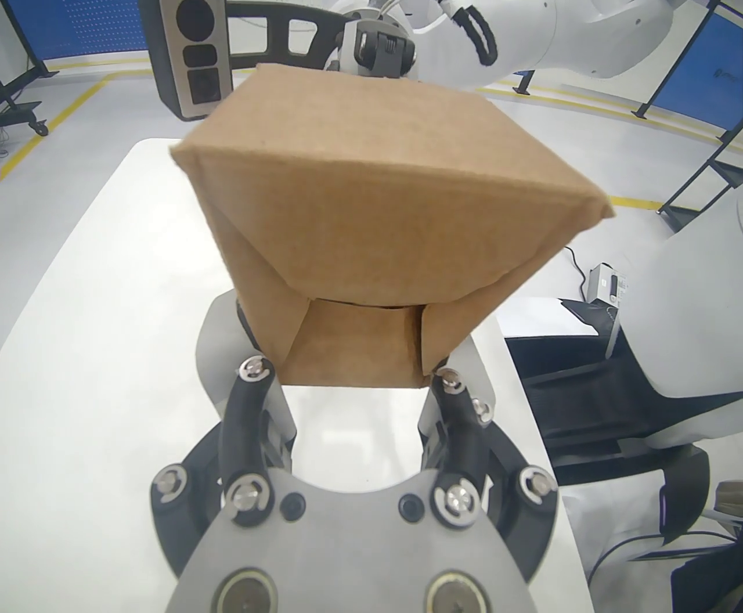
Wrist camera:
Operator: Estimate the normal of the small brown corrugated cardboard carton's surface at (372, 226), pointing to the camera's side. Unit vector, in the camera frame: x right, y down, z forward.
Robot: x=0.04, y=0.79, z=-0.61
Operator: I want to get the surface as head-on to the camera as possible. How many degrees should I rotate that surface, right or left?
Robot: Turn it left by 3 deg.
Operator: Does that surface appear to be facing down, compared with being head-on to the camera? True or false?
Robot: True.
